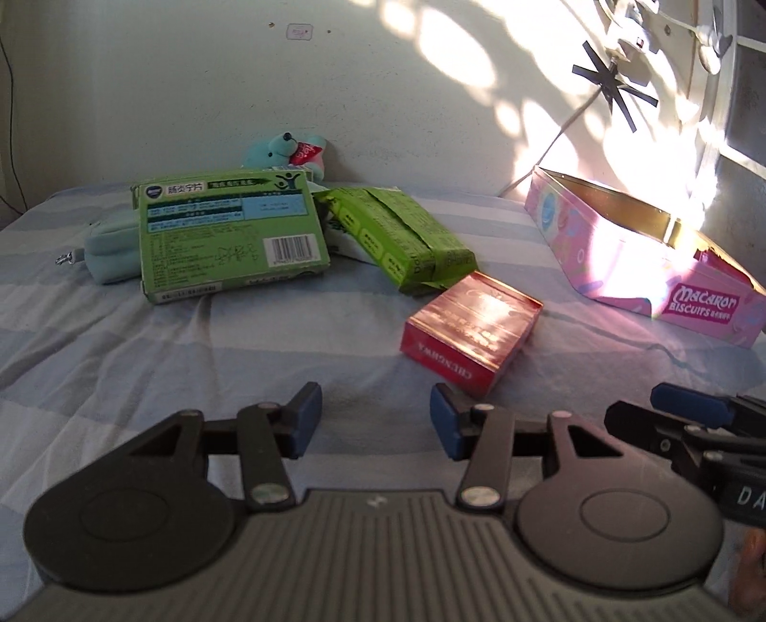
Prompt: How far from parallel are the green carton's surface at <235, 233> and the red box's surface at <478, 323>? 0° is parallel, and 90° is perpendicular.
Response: 40°

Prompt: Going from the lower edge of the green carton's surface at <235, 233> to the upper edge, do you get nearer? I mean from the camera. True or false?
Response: false

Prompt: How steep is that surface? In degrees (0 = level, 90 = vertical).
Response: 40°

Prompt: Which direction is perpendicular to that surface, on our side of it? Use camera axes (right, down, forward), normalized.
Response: [0.46, -0.26, -0.85]

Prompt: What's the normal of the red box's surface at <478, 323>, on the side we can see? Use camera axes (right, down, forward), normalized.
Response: [0.13, -0.79, -0.60]

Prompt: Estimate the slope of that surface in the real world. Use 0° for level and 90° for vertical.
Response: 1°

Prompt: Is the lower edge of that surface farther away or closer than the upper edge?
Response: closer

